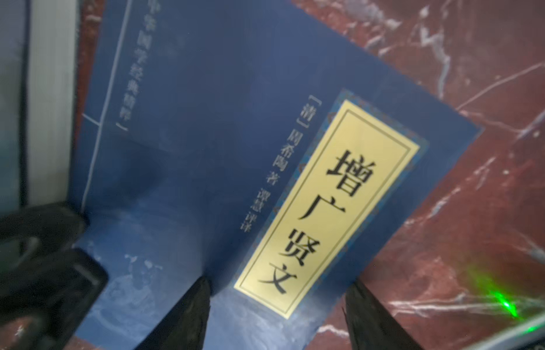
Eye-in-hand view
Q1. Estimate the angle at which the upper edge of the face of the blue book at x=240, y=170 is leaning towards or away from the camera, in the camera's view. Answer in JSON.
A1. {"direction": "towards", "degrees": 15}

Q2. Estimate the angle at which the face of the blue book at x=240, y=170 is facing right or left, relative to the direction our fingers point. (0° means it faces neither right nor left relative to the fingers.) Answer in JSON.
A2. {"direction": "left", "degrees": 4}

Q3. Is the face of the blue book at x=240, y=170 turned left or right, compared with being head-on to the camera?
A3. Left

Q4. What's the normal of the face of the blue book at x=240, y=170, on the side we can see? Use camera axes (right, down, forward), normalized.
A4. [-0.10, 0.28, -0.96]

